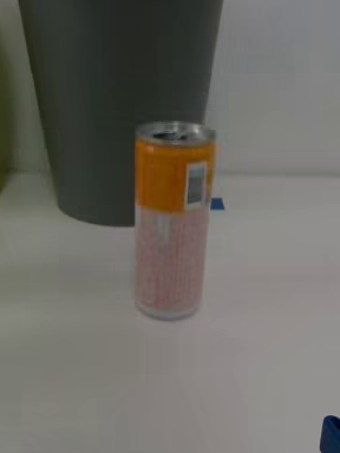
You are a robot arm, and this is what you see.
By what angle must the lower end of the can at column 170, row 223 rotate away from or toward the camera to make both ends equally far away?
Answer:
Turn it 27° toward the camera
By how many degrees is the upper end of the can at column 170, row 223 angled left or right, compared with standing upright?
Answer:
2° right
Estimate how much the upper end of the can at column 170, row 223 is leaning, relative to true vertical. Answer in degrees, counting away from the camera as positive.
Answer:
-1
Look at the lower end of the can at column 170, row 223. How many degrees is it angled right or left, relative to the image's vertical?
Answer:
5° left
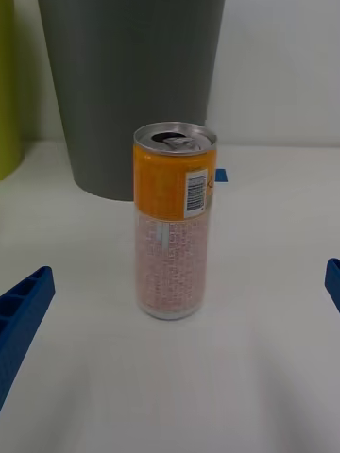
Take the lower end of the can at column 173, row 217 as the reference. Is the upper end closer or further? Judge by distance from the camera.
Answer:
Closer
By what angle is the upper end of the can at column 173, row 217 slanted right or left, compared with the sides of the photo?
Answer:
3° right
